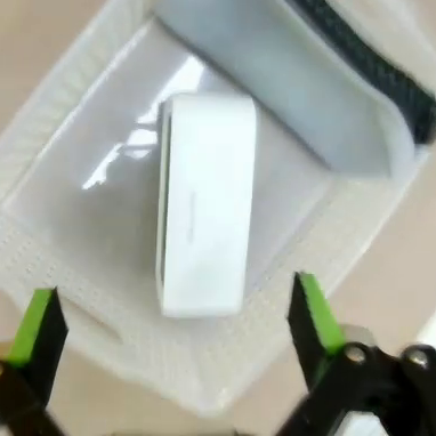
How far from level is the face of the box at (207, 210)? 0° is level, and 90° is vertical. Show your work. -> Normal (right, down, forward): (0.21, 0.24, -0.95)
Up: (0.23, 0.21, -0.95)
Result: 2 degrees.
